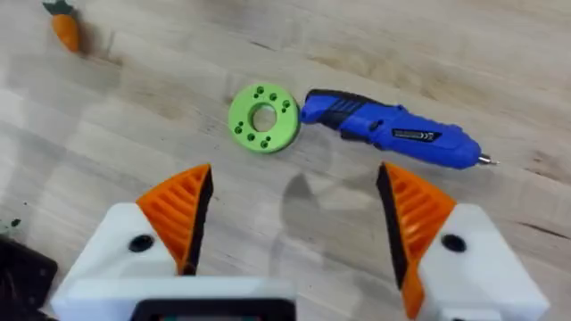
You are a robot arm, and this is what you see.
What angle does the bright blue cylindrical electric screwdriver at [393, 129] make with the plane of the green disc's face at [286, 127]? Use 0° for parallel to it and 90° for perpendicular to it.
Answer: 3 degrees
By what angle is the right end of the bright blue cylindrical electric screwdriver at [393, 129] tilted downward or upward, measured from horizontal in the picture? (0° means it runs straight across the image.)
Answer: 19 degrees down
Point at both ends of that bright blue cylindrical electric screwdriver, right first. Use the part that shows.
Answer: [497, 164] and [305, 99]
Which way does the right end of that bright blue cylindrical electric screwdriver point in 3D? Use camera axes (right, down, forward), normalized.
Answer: (0.91, 0.35, -0.23)
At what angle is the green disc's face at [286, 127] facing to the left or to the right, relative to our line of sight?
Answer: 9 degrees left
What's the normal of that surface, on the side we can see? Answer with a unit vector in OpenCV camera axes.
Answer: (-0.16, -0.06, -0.98)
